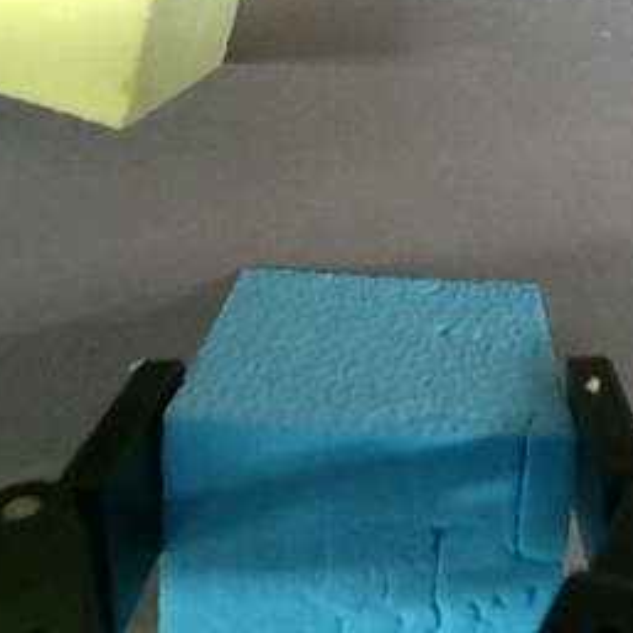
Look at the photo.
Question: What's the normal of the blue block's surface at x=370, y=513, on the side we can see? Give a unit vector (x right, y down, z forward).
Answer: [-0.14, 0.29, -0.95]

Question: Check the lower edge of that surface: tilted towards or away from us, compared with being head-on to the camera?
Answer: away

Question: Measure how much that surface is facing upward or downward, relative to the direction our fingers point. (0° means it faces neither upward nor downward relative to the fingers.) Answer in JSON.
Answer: {"direction": "up", "degrees": 6}

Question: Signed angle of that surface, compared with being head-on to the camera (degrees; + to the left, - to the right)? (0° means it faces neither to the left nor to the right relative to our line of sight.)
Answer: 5

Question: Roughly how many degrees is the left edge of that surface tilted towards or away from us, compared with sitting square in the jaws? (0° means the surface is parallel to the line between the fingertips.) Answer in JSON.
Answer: {"direction": "away", "degrees": 1}

